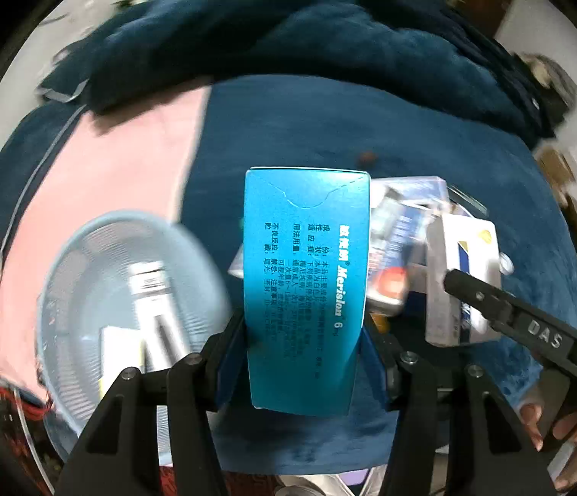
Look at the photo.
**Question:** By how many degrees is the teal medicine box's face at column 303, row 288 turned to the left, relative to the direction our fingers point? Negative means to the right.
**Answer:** 7

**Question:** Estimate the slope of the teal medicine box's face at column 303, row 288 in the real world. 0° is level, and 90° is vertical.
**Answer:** 28 deg

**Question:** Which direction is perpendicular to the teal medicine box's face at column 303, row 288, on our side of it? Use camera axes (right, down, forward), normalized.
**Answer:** (-0.17, 0.05, -0.98)

